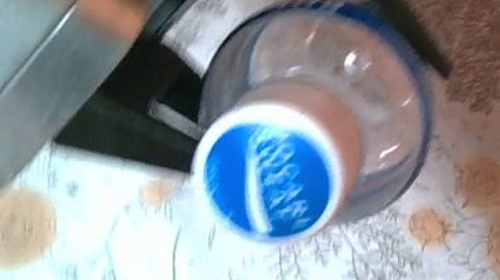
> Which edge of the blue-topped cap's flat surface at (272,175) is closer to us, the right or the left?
right
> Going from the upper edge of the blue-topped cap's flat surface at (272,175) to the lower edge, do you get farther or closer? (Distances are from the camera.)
farther
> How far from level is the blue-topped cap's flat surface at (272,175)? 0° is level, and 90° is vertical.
26°
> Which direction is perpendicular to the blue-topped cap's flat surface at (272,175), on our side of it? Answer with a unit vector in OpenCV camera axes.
x=-0.24, y=0.28, z=-0.93
